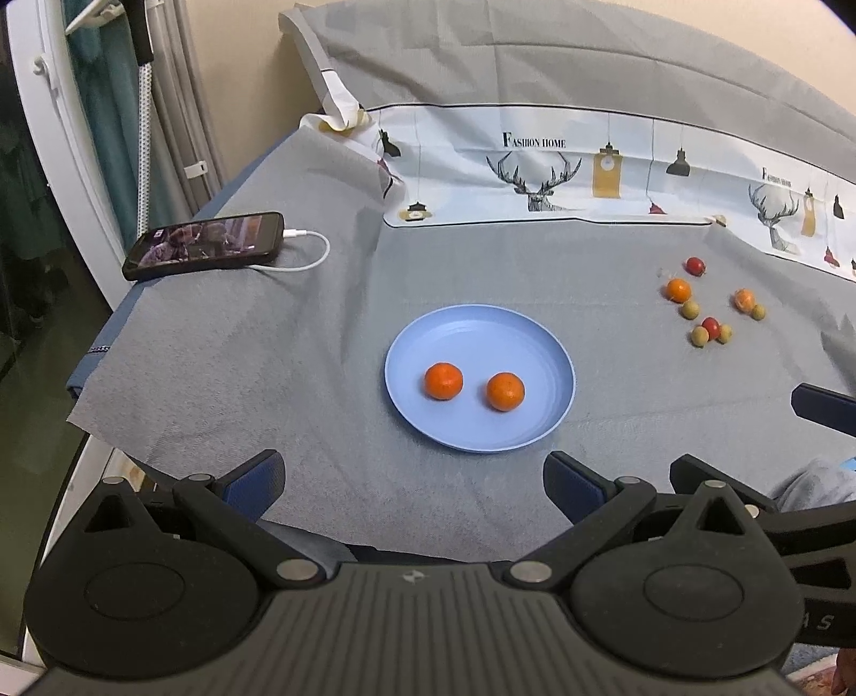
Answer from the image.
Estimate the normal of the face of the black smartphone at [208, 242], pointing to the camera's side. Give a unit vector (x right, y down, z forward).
(0.12, -0.66, -0.75)
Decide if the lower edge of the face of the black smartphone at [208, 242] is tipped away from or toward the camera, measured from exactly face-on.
Toward
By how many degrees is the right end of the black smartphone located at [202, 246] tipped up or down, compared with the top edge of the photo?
Up by 9 deg
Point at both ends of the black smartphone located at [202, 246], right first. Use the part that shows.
[284, 236] and [120, 261]
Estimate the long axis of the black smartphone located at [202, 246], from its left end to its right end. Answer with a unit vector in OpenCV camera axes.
(0.97, -0.09, 0.23)
